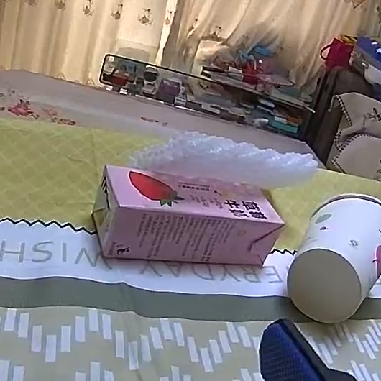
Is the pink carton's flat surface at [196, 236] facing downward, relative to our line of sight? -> Yes.
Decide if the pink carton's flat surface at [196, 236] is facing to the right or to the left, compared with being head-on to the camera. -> Right.
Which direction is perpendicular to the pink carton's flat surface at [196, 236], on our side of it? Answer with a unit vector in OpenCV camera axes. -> (0.35, 0.49, -0.79)
